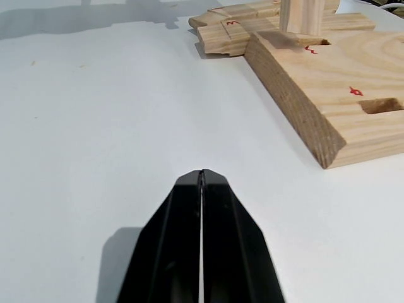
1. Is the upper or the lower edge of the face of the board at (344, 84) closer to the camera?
lower
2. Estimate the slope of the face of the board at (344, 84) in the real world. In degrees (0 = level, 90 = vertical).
2°
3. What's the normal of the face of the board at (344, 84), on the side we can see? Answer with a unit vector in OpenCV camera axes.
x=0.05, y=-0.63, z=-0.78
